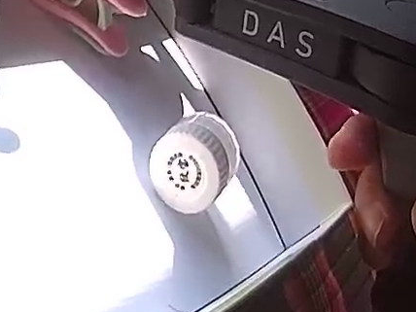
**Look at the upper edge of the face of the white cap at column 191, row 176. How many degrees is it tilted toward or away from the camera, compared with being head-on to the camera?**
toward the camera by 26 degrees

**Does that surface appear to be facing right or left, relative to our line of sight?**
left

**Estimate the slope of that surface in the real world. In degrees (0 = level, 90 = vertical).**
88 degrees

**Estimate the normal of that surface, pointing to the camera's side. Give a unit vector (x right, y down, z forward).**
x=-0.38, y=0.37, z=-0.84

